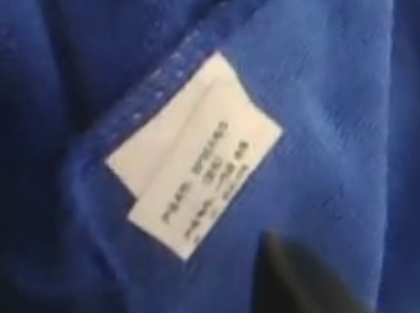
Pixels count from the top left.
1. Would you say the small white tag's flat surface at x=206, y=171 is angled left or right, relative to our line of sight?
right
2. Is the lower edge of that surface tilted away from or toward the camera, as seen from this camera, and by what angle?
away by 8 degrees
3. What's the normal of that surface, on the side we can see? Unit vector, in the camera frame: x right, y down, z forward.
(0.65, 0.10, -0.75)
